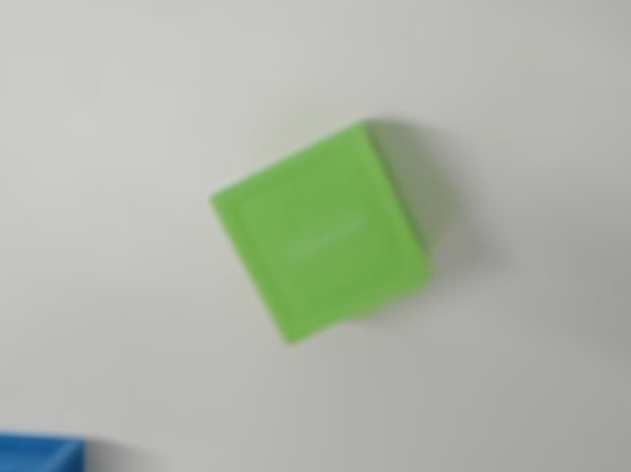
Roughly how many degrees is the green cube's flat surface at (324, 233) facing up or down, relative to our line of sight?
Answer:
5° down
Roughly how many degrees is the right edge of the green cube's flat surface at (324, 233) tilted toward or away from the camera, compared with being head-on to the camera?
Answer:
5° toward
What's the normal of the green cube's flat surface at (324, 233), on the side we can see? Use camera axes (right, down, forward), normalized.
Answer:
[-0.10, 0.09, -0.99]
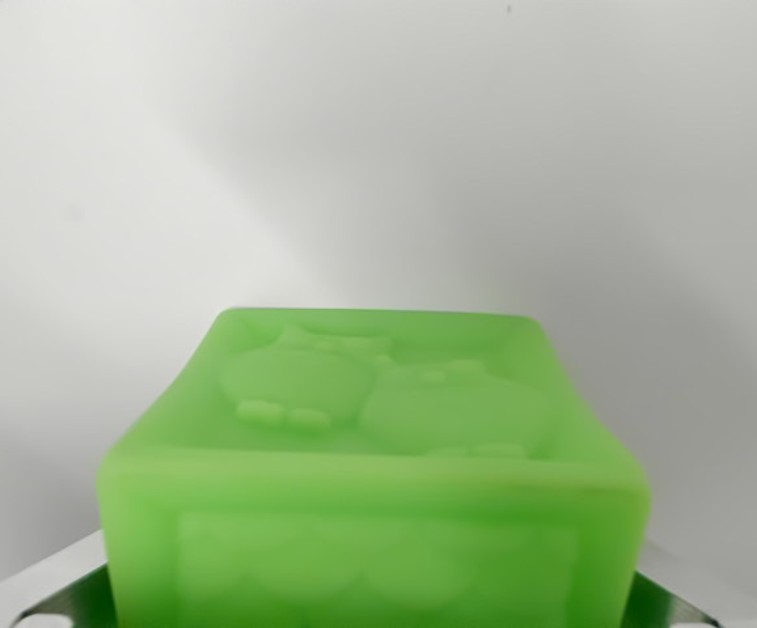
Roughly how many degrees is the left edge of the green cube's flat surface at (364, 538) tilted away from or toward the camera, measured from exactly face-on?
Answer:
2° away
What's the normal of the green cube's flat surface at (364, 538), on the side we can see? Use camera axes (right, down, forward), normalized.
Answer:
[-0.01, 0.39, -0.92]
